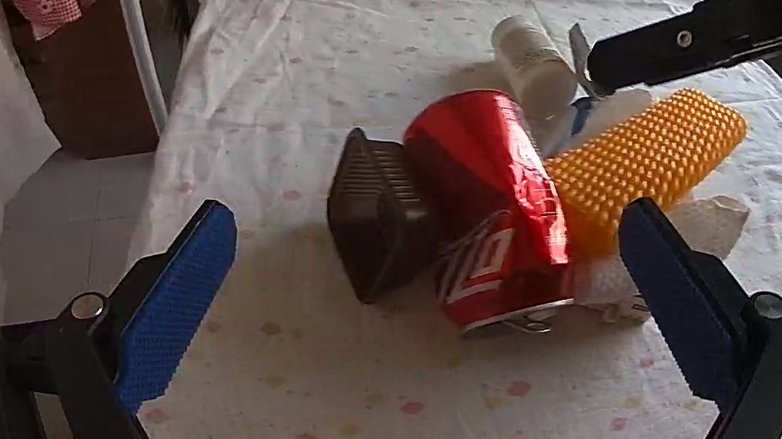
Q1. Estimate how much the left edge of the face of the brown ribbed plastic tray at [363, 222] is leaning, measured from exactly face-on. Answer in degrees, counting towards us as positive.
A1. -64

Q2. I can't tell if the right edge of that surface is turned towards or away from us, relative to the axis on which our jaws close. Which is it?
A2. towards

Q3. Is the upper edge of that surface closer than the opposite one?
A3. yes

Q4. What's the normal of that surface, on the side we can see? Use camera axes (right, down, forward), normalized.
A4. x=-0.87, y=0.10, z=-0.48

